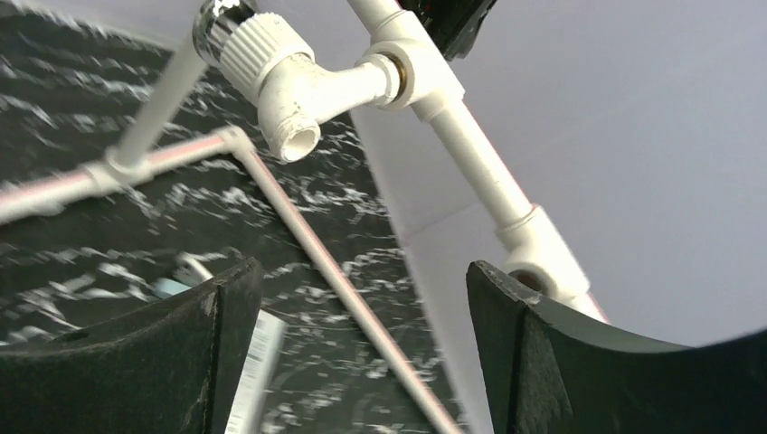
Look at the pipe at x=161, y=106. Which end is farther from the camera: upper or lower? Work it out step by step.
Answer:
Ends: lower x=119, y=170; upper x=202, y=43
Axis, upper to lower (right, down, forward): (-0.71, 0.42, 0.57)
Result: Lower
